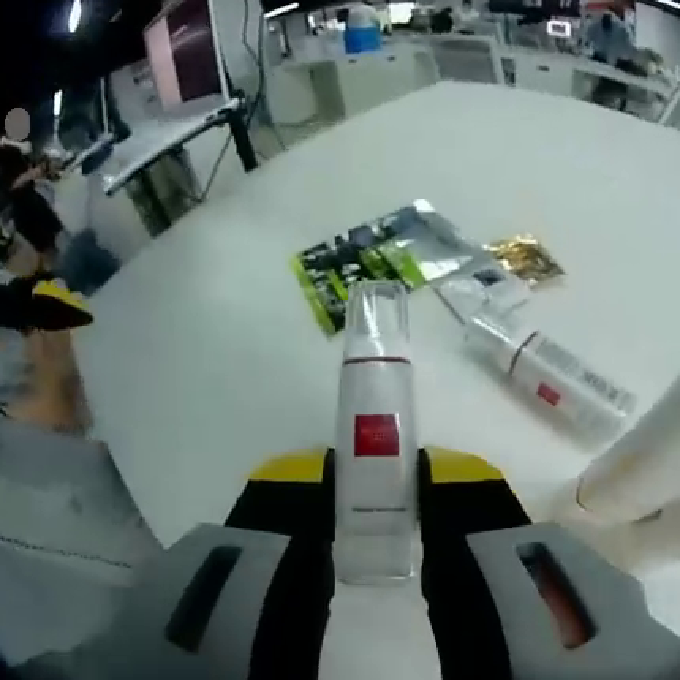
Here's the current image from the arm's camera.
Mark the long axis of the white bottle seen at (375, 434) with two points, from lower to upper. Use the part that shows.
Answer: (372, 583) and (378, 281)
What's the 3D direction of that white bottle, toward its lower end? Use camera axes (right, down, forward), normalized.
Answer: [-0.08, 0.85, -0.53]
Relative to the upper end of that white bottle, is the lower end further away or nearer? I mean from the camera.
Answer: Nearer.
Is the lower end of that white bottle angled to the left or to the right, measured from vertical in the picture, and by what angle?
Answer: 1 degree to the left.
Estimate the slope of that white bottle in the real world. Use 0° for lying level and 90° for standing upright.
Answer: 5 degrees.
